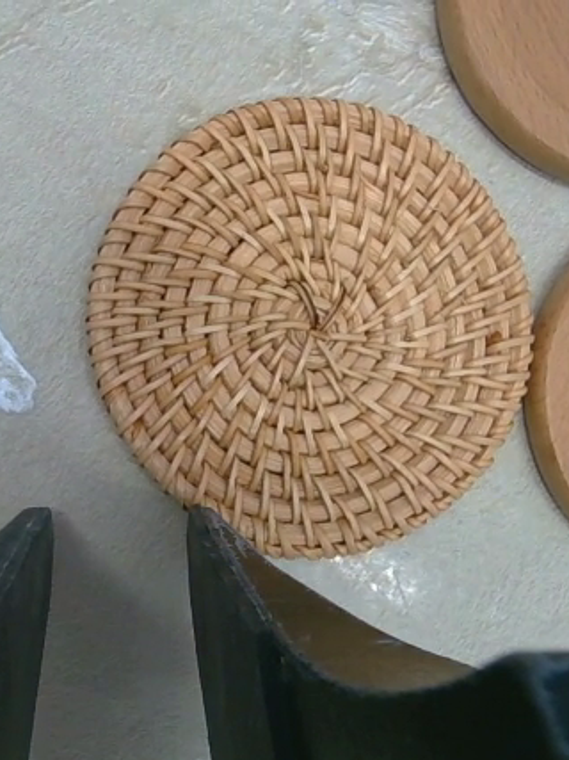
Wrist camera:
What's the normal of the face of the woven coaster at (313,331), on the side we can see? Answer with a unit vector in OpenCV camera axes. x=0.26, y=-0.09, z=-0.96
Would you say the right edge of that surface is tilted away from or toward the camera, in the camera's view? away
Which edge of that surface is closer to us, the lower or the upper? lower
